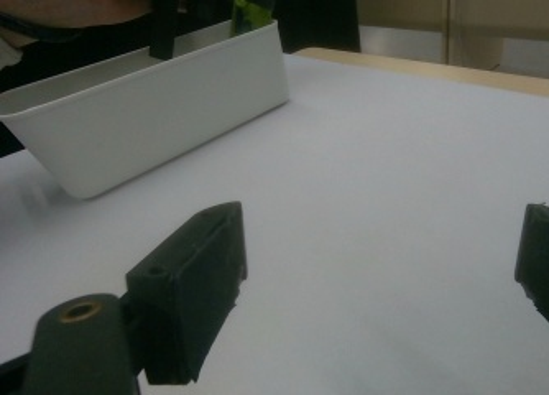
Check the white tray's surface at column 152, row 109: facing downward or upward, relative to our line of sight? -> down
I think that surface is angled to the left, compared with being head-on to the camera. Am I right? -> no
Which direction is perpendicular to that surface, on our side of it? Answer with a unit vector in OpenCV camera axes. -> (0.53, 0.41, -0.75)
